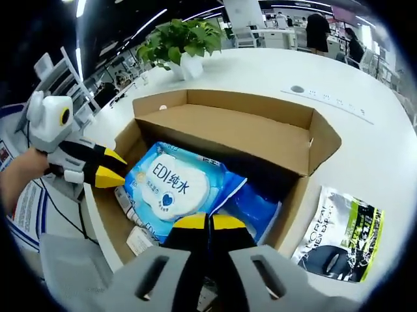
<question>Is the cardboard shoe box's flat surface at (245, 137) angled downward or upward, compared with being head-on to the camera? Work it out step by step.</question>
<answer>Normal (right, down, forward): x=0.00, y=-0.86, z=-0.51
Result: up</answer>
